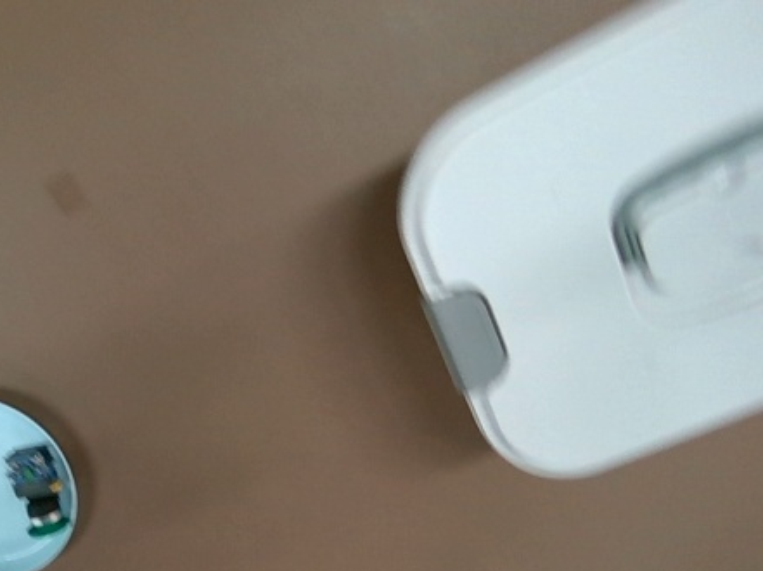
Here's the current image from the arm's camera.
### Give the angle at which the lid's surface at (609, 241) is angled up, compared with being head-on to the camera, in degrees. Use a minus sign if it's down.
-6

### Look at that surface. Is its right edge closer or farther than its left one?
farther

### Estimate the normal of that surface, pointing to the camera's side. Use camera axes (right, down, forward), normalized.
(0.18, 0.13, -0.97)

